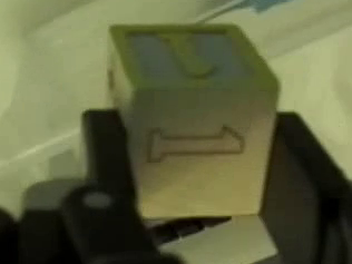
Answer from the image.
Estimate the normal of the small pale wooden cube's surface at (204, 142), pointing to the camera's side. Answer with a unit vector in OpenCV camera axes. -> [0.21, 0.49, -0.84]
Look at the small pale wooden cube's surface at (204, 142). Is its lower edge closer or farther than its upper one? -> farther
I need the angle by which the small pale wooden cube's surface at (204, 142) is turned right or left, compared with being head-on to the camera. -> right by 16 deg
